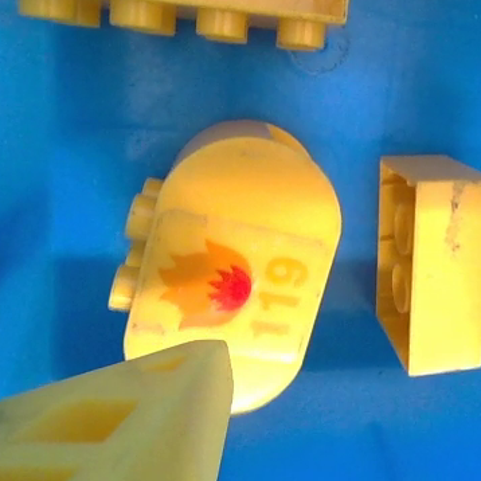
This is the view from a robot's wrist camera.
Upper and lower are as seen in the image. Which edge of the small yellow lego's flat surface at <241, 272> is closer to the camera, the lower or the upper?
upper

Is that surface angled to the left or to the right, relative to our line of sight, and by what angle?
left by 2 deg

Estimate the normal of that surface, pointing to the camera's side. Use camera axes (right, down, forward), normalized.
(-0.03, 0.32, -0.95)

